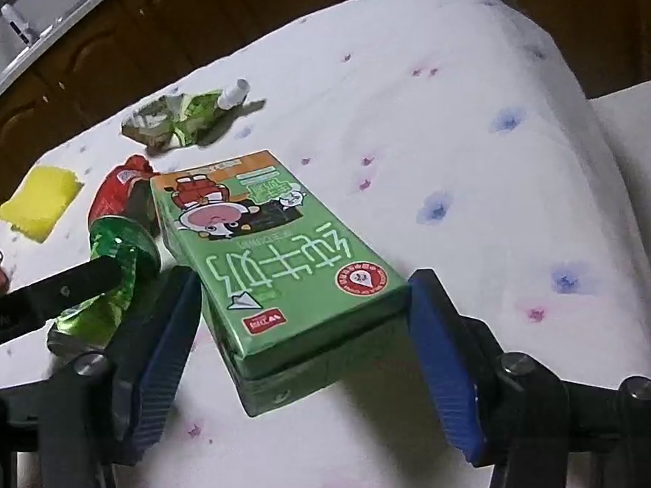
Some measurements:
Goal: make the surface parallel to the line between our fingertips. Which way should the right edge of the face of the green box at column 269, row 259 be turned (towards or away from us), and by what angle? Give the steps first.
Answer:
Normal (right, down, forward): x=0.05, y=-0.78, z=-0.63
Line between the fingertips: x=1.00, y=0.00, z=0.06
Result: turn it 1 degree towards us
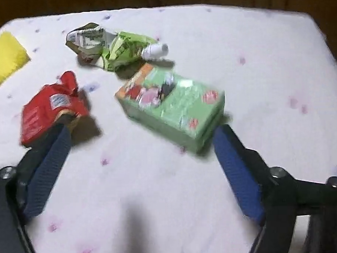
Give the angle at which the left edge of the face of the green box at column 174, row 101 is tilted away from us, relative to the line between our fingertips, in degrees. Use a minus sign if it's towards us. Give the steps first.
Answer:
Normal (right, down, forward): x=-0.15, y=-0.53, z=-0.83
Line between the fingertips: x=0.99, y=-0.01, z=0.13
Result: 14
